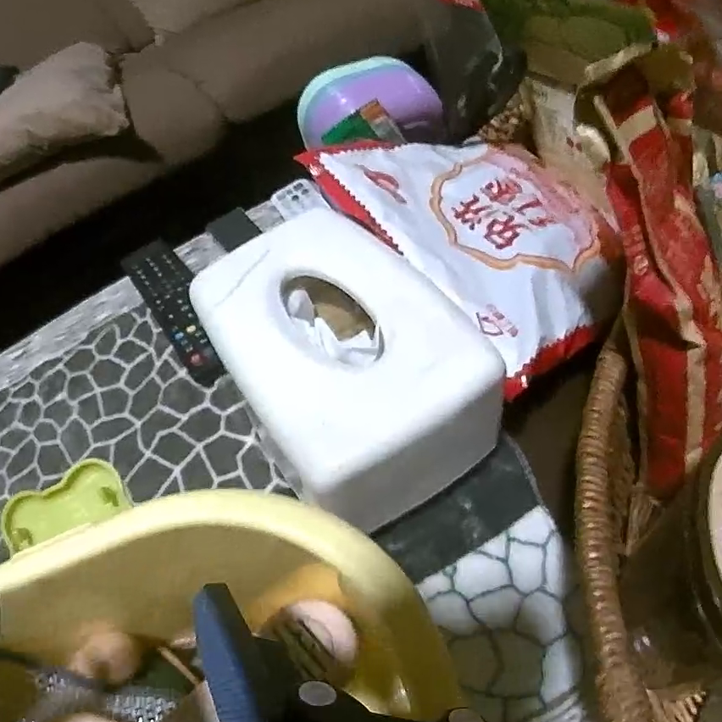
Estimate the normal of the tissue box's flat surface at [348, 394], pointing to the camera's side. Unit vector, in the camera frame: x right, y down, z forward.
x=-0.11, y=-0.61, z=-0.79
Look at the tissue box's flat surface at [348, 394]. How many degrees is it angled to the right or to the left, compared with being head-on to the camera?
to the left by 8°
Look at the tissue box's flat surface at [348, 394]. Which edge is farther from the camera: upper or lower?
the upper edge
